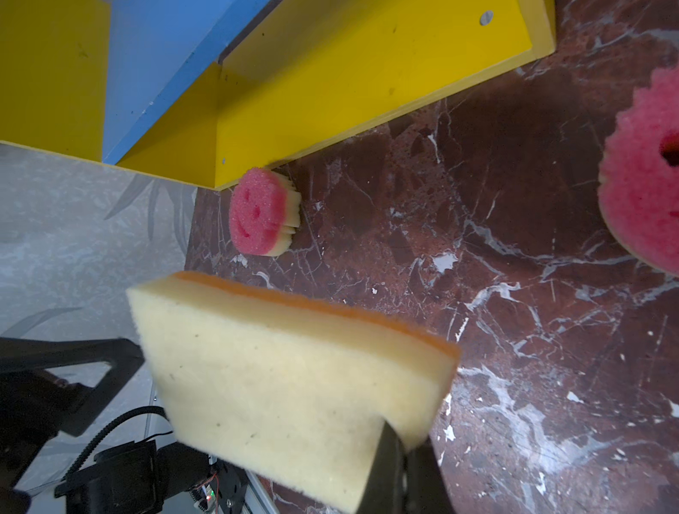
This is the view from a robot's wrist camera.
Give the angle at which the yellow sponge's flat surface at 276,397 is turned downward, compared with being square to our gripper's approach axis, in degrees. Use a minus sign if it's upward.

-8

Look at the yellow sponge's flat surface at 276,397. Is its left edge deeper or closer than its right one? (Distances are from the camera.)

Deeper

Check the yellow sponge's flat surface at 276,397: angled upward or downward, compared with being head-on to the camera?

Down

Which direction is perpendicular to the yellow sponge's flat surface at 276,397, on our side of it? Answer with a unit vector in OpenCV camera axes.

x=-0.49, y=0.31, z=-0.82

